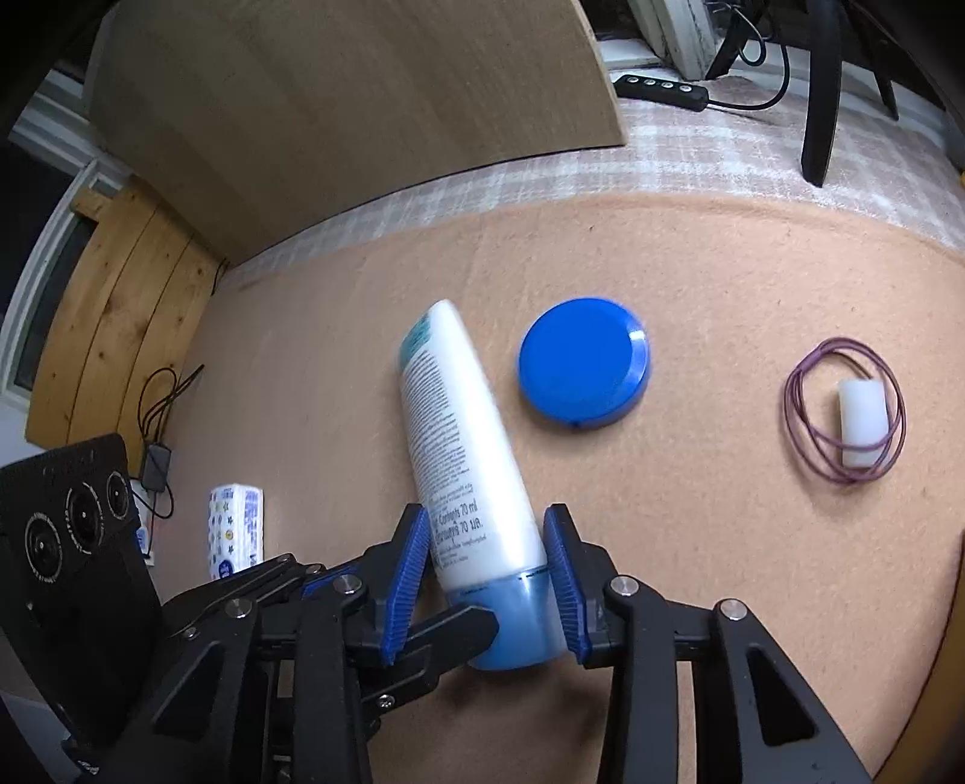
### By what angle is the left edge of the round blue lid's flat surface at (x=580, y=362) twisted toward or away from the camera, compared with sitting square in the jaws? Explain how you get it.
Normal (right, down, forward): x=-0.47, y=-0.30, z=-0.83
Line between the fingertips: x=1.00, y=0.00, z=0.00
Result: Away from the camera by 28°

